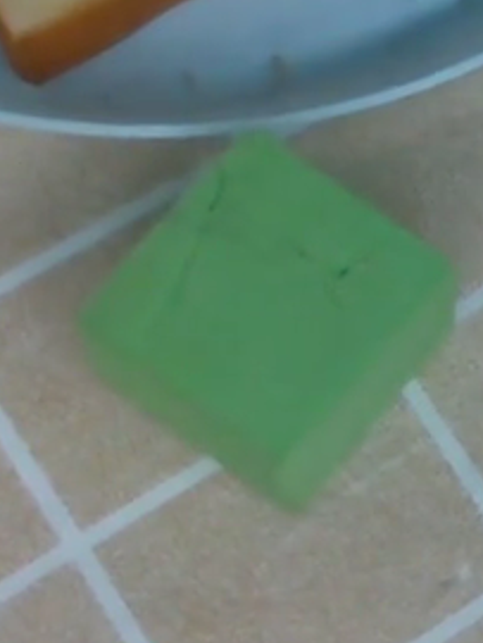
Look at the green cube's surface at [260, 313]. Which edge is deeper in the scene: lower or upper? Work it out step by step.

Normal (right, down, forward): x=-0.03, y=-0.27, z=-0.96
Result: upper

